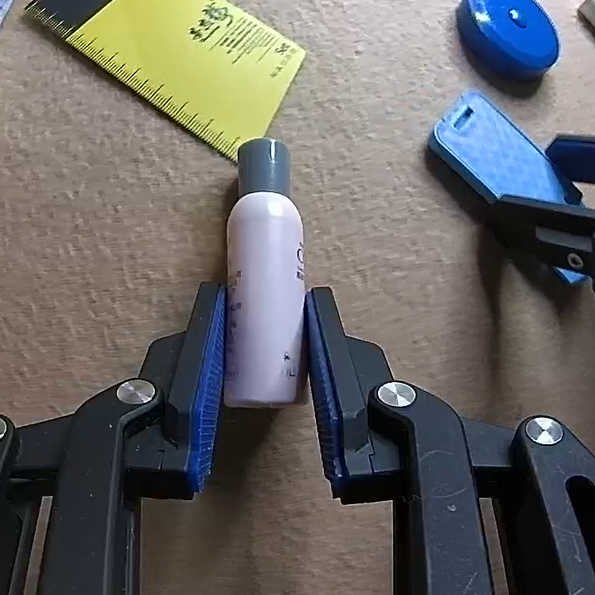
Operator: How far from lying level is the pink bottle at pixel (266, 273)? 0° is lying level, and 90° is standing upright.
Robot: 9°.
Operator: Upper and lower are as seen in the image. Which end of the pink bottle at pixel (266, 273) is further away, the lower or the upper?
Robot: The upper end.
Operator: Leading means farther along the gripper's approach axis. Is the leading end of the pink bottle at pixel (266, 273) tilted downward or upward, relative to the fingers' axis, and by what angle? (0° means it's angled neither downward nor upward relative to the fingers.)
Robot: 43° upward.
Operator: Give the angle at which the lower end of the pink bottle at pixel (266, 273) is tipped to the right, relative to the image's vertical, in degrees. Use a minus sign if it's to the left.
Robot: 1
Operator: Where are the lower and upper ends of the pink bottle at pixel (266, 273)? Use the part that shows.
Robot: (268, 407) and (264, 138)
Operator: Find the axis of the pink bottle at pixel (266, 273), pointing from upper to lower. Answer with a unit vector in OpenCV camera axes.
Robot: (0.04, 0.96, -0.29)
